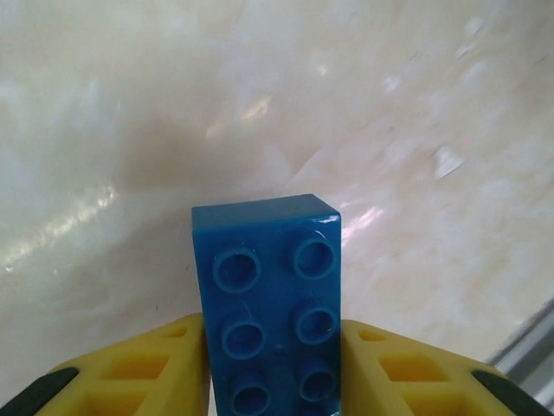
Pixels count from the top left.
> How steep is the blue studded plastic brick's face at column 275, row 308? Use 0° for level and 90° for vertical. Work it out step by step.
Normal (right, down, forward): [0.19, 0.20, -0.96]
Up: [0.32, 0.11, -0.94]
Result: 9 degrees.
